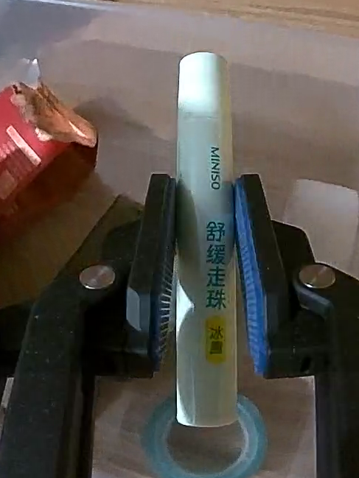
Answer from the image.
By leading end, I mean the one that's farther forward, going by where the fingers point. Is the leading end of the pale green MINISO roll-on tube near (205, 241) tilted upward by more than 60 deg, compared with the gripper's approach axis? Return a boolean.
False
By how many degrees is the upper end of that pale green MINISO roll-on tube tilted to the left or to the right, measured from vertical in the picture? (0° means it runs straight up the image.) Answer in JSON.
{"direction": "left", "degrees": 1}
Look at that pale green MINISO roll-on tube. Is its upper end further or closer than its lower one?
Further.
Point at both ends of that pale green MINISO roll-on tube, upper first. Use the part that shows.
(202, 52) and (208, 426)
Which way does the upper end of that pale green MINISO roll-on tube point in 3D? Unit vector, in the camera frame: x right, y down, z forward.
[0.00, -0.98, 0.18]
